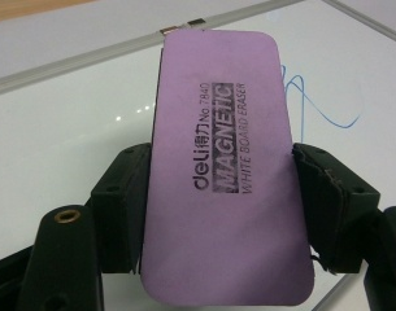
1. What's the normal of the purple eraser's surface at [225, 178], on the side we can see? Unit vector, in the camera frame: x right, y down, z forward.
[0.05, -0.40, -0.91]
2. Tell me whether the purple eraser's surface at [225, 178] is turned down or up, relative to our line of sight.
up
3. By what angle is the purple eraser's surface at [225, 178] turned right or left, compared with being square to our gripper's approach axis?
3 degrees right
